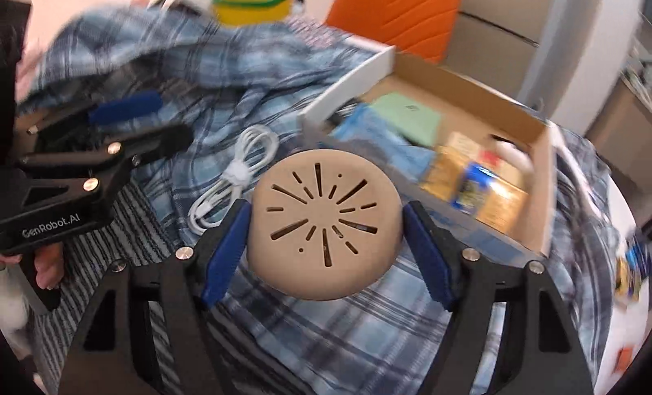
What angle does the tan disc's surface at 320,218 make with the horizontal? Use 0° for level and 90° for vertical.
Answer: 4°.
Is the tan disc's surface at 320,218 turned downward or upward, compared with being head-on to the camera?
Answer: Up.
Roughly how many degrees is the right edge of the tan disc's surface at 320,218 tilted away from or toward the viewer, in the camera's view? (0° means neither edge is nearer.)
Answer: Toward by 3°.
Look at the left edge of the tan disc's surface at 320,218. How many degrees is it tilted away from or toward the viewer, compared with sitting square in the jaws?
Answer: Away by 2°.
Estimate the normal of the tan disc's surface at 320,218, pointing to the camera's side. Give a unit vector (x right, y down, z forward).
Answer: [-0.03, -0.46, -0.89]
